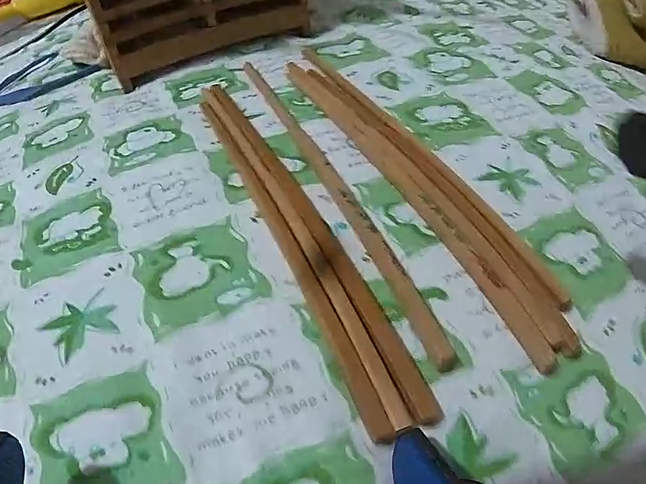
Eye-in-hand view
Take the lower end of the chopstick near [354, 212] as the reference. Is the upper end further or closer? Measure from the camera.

Further.

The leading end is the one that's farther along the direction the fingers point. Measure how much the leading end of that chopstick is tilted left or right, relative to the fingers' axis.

Left by 16°.

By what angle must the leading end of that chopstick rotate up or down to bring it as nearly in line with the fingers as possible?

Turn it down by 36°.

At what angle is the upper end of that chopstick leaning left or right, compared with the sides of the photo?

Left by 34°.

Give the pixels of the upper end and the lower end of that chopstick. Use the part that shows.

[244, 65] and [448, 369]

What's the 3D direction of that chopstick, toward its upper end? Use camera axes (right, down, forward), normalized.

x=-0.38, y=-0.68, z=0.63

